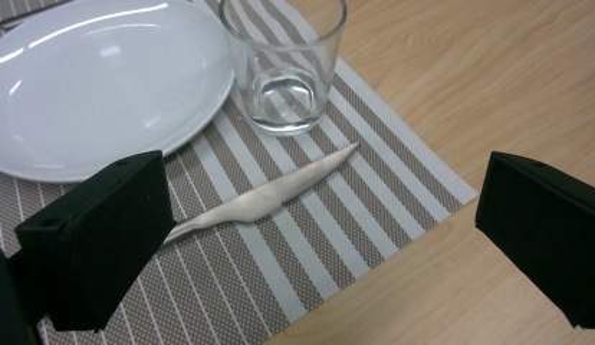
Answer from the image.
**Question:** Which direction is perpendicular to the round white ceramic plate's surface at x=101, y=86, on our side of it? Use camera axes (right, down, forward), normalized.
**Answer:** x=0.02, y=-0.49, z=-0.87

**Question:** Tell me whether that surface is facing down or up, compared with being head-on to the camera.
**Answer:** up

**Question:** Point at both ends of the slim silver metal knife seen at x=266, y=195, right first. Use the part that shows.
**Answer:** x=362, y=151 and x=162, y=243

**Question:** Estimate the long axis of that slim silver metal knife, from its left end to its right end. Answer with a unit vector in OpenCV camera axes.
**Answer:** x=0.88, y=-0.40, z=0.25

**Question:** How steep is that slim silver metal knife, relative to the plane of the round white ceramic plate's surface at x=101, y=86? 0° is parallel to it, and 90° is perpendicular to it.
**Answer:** 0 deg

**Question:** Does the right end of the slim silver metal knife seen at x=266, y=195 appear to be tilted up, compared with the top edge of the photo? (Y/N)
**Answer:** Y

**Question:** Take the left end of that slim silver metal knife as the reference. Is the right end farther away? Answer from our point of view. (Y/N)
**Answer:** Y

